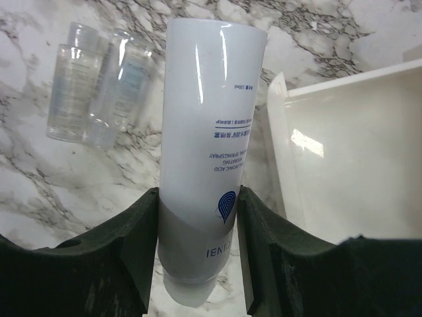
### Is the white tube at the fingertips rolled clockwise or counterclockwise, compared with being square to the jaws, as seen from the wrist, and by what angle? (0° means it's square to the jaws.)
9 degrees clockwise

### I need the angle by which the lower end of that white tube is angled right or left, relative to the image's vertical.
6 degrees left

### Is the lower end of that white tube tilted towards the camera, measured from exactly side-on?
nope

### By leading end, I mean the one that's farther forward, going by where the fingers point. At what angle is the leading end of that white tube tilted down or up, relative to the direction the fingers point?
62 degrees up

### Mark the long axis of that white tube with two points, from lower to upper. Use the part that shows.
<186, 305> and <218, 21>

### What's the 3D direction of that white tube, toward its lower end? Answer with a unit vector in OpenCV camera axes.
(-0.11, 0.93, 0.36)

